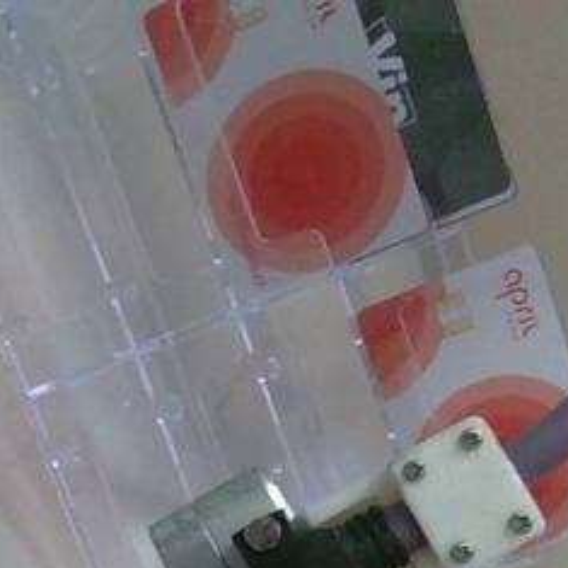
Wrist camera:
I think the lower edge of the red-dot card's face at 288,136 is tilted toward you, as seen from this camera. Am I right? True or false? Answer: True
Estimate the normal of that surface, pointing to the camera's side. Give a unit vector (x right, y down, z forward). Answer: (0.12, -0.12, -0.99)
